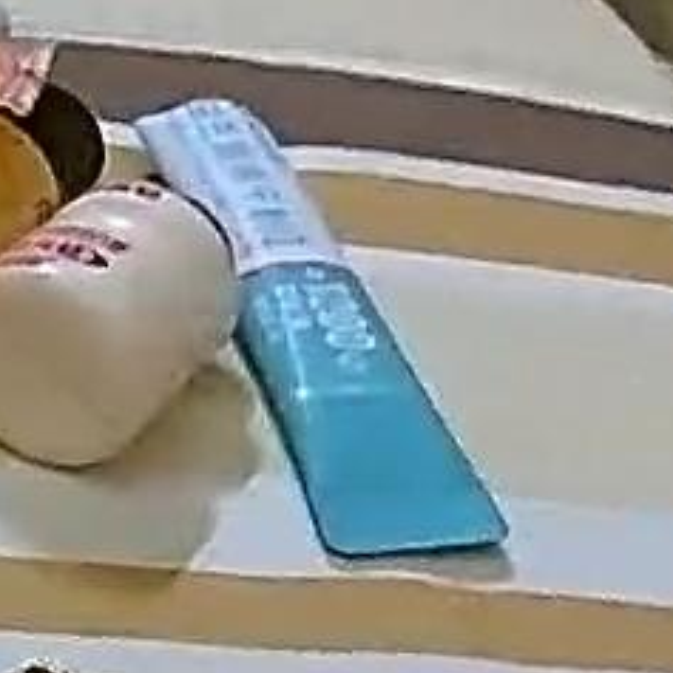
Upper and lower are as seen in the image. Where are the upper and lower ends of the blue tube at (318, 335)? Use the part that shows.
(195, 88) and (430, 589)
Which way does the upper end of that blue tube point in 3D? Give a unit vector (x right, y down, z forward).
x=-0.30, y=-0.64, z=0.71
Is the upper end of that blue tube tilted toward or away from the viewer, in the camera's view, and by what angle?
away by 47 degrees
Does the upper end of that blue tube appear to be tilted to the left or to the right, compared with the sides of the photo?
left
